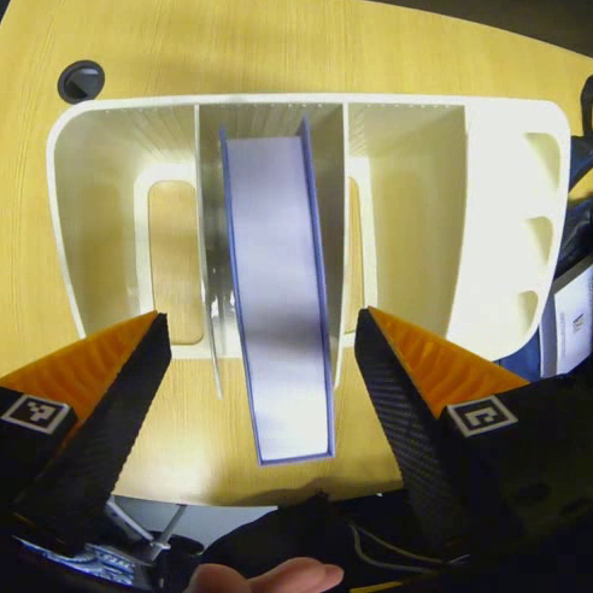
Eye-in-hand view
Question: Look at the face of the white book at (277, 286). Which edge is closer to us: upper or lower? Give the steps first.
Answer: Normal (right, down, forward): [0.16, 0.24, -0.96]
Result: upper

